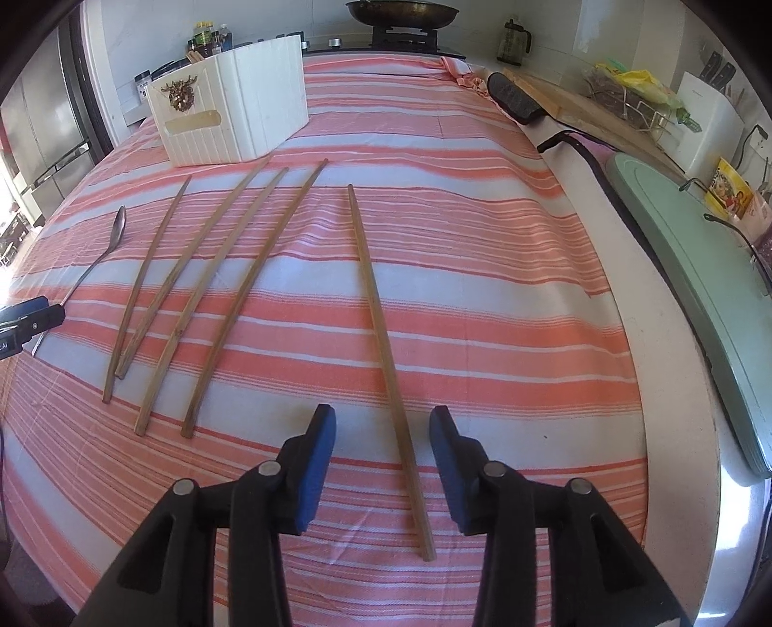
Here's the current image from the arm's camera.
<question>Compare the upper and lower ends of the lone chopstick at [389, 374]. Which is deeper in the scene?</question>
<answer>upper</answer>
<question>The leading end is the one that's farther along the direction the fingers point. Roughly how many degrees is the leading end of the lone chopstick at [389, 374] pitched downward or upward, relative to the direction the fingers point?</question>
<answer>up by 46 degrees</answer>
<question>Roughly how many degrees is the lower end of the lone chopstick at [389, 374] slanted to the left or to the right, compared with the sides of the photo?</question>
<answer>right by 12 degrees</answer>
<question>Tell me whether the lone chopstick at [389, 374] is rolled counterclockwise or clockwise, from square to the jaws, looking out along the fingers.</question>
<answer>CCW</answer>
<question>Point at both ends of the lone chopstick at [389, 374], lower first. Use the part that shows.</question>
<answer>[429, 560] and [349, 185]</answer>
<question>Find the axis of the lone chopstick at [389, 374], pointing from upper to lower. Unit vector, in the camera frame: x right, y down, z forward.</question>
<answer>[0.19, 0.82, -0.53]</answer>
